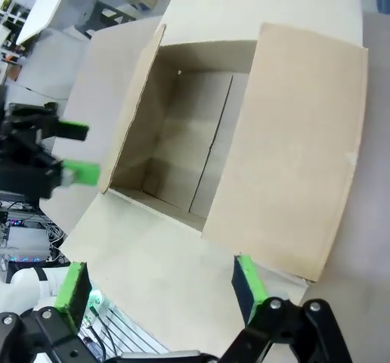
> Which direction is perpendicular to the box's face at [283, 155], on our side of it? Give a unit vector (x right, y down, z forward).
(-0.28, -0.08, -0.96)
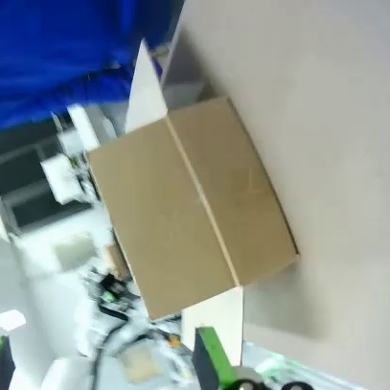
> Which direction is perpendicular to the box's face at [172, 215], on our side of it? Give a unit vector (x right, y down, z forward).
(0.08, -0.12, -0.99)
